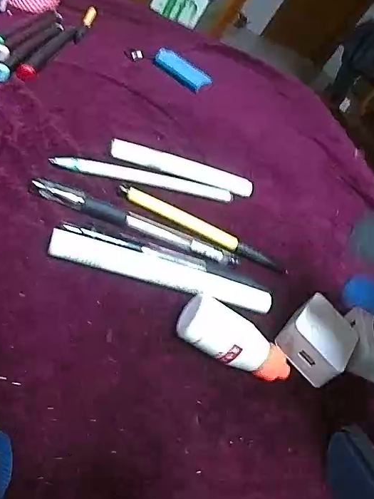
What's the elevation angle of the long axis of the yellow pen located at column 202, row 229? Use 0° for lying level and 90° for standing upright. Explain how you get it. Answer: Ends: right column 285, row 271; left column 119, row 188
Axis, left to right (right, down, forward): (0.88, 0.42, 0.24)
Up: (0.47, -0.63, -0.62)
Result: 0°
